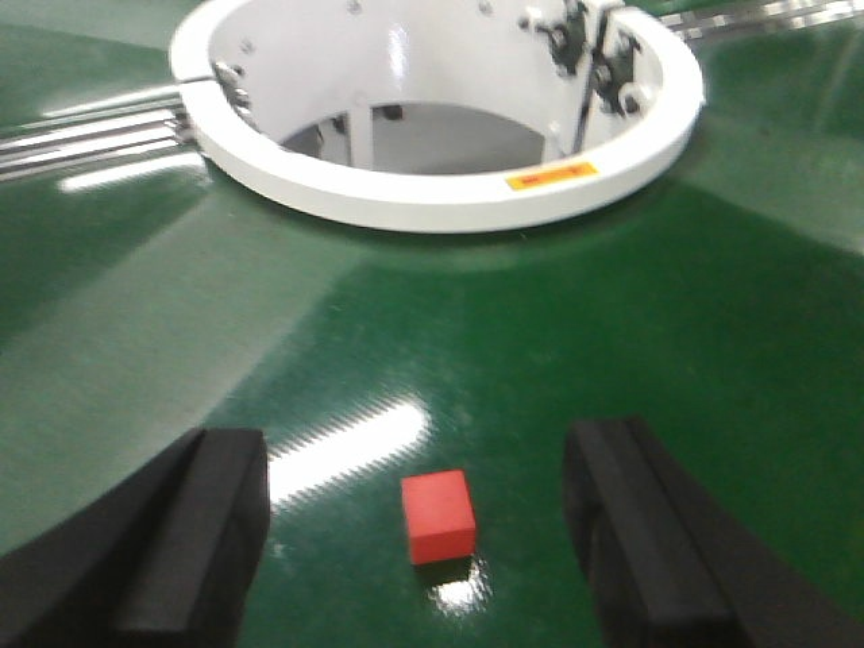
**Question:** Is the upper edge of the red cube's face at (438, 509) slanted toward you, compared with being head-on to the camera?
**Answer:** no

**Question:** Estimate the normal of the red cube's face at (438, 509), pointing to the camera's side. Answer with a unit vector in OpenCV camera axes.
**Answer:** [-0.01, -0.69, -0.72]

